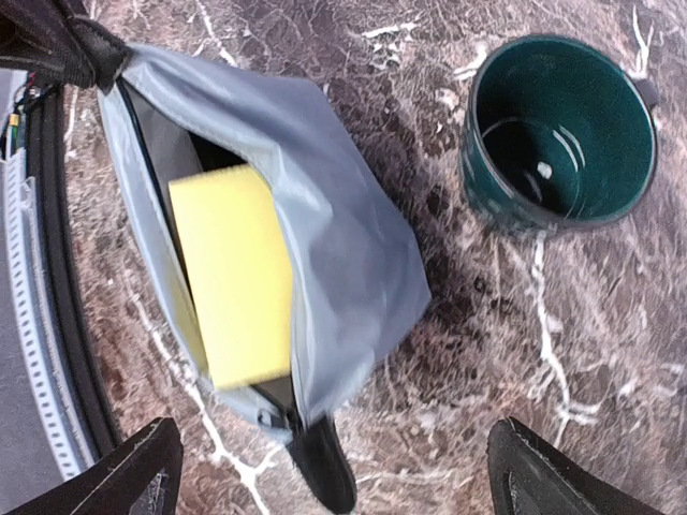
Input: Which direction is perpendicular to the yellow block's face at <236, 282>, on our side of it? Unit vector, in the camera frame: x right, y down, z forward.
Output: [0.10, -0.14, -0.99]
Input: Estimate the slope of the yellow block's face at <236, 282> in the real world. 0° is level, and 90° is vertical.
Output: 17 deg
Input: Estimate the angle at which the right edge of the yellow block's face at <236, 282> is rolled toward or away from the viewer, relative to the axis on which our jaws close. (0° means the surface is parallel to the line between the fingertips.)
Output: Away from the viewer by 5 deg
